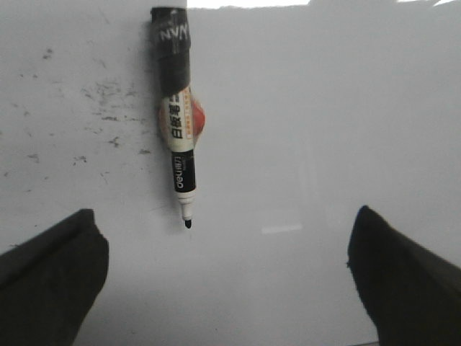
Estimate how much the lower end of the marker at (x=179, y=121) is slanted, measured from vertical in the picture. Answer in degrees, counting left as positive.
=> -5
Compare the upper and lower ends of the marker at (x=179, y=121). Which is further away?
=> lower
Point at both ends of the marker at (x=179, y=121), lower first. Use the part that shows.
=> (x=189, y=228) and (x=167, y=7)
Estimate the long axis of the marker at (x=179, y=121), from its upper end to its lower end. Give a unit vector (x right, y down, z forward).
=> [0.04, 0.91, 0.40]
